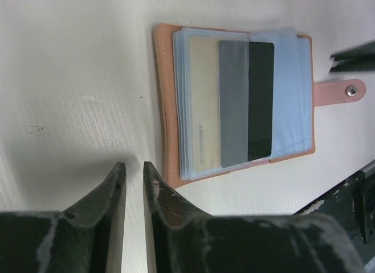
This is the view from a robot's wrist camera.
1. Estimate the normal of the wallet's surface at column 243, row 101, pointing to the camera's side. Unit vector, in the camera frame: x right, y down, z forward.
x=0.59, y=0.10, z=-0.80
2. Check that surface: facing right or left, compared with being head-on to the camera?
right
